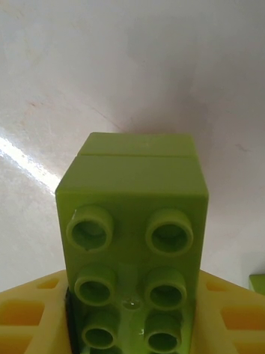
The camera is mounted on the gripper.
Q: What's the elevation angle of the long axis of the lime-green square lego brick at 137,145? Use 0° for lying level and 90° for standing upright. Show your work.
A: Ends: right 196,146; left 78,144
Axis, left to right (right, down, forward): x=1.00, y=0.02, z=-0.01
Up: x=-0.08, y=0.41, z=-0.91
Result: 4 degrees
